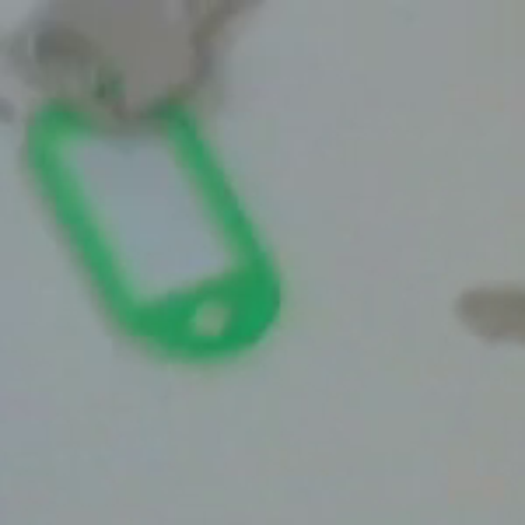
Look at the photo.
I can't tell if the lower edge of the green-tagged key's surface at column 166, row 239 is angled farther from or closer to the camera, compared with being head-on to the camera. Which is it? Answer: Closer.
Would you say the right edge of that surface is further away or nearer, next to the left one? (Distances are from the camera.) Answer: Nearer.
